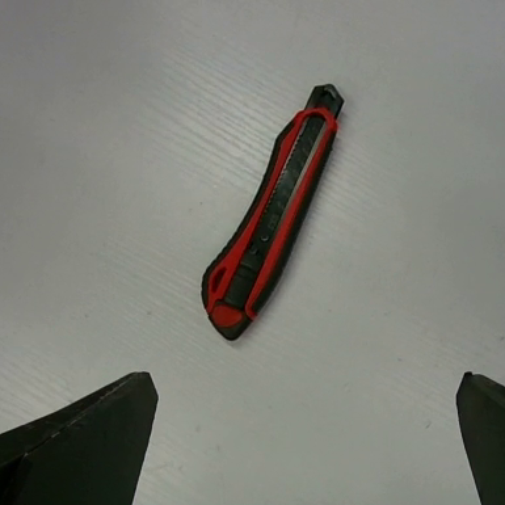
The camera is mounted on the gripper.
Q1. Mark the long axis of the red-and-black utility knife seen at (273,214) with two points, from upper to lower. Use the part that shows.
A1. (332,86) and (219,335)

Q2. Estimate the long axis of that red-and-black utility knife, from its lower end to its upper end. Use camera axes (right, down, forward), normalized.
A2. [0.42, -0.90, 0.09]

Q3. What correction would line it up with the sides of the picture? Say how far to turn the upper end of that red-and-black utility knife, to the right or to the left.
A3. Turn it 25° to the left.

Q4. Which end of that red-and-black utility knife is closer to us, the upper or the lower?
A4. The lower end.

